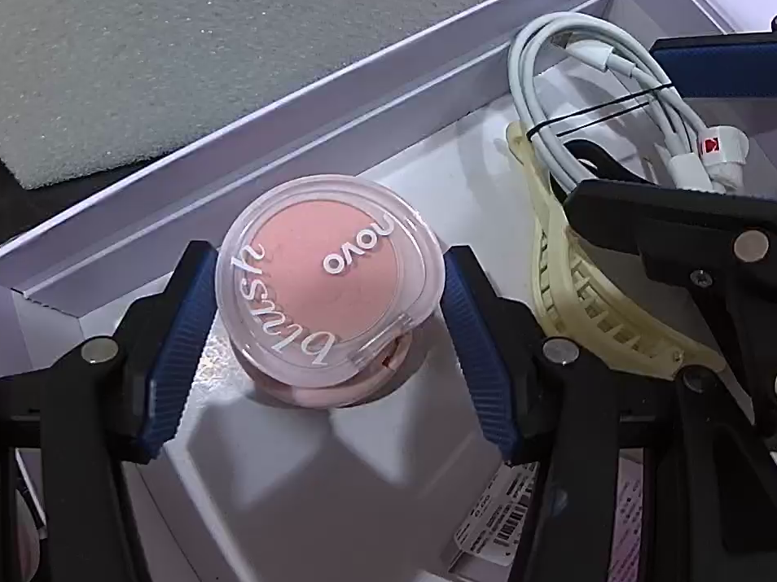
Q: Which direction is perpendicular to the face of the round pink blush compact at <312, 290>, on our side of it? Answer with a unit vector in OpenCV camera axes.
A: (0.15, -0.23, -0.96)
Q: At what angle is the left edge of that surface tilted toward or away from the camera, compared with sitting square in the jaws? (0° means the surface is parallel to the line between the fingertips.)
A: toward by 1°
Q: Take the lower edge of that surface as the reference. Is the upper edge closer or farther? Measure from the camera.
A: farther
